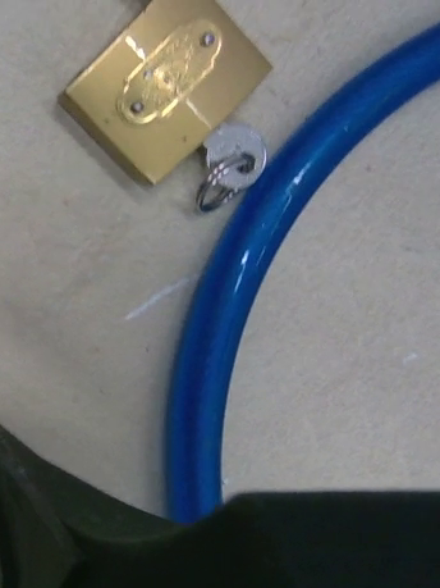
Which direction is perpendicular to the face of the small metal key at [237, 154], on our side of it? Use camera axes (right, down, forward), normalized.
[0.54, 0.05, -0.84]
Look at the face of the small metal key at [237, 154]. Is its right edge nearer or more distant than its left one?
More distant
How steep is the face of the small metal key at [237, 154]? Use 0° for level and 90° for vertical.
9 degrees
